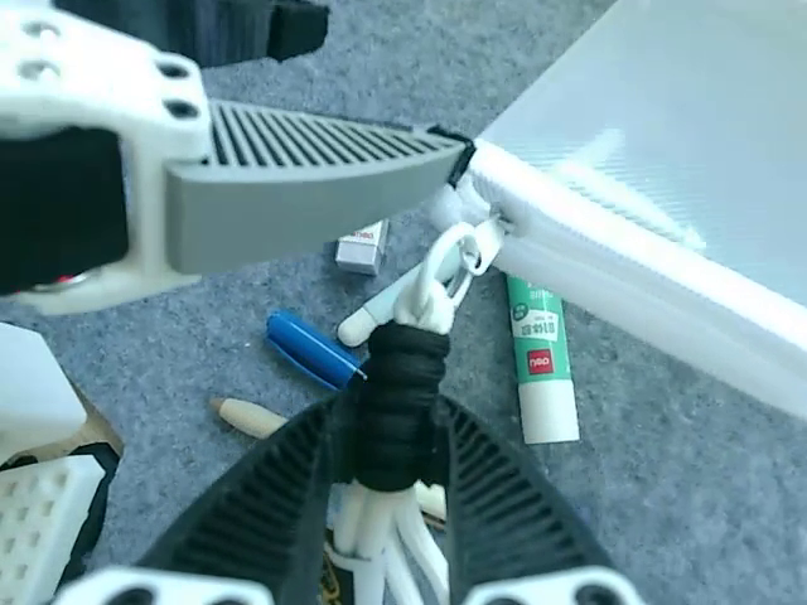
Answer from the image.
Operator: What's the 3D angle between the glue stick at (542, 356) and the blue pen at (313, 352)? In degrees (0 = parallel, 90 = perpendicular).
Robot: 51 degrees
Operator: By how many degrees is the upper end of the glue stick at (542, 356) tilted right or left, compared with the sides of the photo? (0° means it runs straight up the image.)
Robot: 7 degrees left
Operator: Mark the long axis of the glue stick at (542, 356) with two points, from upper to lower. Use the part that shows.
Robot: (532, 273) and (552, 442)
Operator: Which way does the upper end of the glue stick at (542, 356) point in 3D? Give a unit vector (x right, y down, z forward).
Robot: [-0.06, -0.97, 0.23]
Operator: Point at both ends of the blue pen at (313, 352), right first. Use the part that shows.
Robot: (359, 385) and (267, 318)
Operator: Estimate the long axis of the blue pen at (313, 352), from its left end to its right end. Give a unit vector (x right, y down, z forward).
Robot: [0.81, 0.55, -0.20]
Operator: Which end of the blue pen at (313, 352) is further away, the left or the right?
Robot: left
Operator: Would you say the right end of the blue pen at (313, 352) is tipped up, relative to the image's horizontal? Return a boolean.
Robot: false
